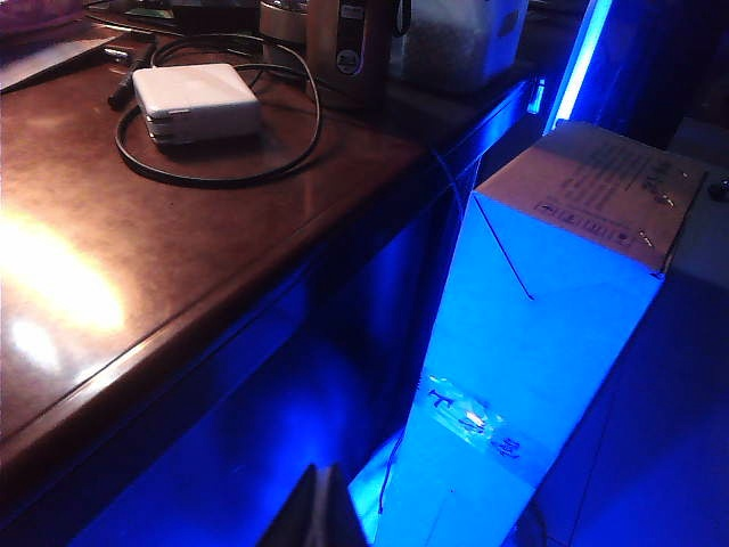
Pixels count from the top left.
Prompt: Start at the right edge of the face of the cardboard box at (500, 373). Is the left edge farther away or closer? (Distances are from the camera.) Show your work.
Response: Normal (right, down, forward): x=-0.60, y=0.45, z=-0.66
Result: farther away

